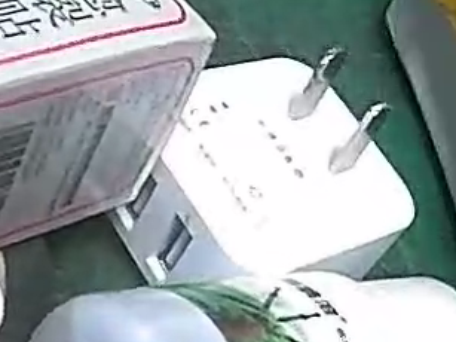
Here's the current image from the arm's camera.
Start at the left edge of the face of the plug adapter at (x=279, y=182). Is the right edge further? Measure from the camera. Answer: yes
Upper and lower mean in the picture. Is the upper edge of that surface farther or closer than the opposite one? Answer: farther
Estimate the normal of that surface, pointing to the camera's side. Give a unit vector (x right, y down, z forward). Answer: [0.43, -0.63, -0.64]
